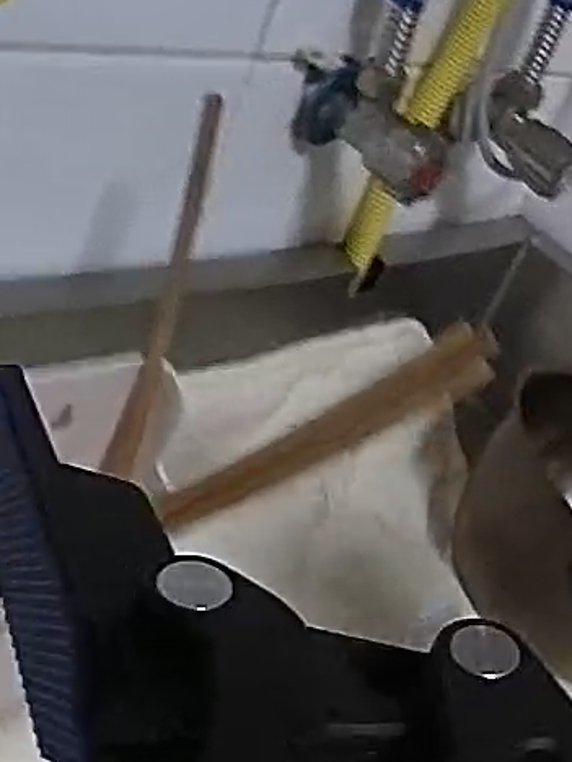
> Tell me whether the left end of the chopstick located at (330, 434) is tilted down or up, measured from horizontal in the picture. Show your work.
Ends: left (161, 517); right (493, 341)
Result: down
